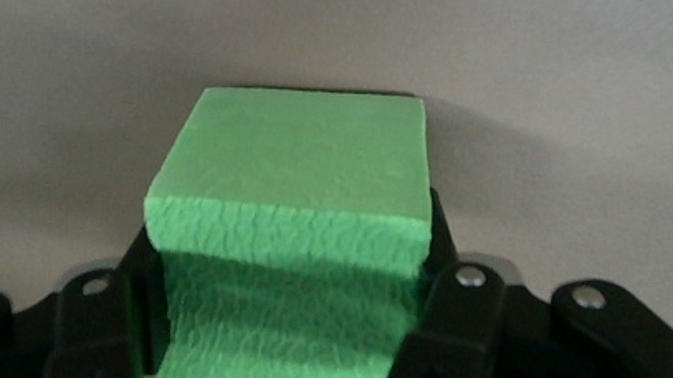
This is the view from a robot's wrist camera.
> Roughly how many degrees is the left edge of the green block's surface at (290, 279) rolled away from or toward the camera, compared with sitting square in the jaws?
away by 5 deg
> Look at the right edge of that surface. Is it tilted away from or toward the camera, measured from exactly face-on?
toward
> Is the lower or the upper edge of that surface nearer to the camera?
upper
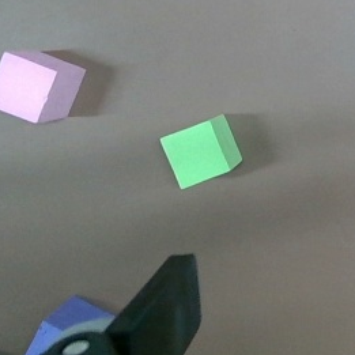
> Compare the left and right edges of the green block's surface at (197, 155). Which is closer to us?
right
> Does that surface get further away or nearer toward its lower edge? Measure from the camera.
further away
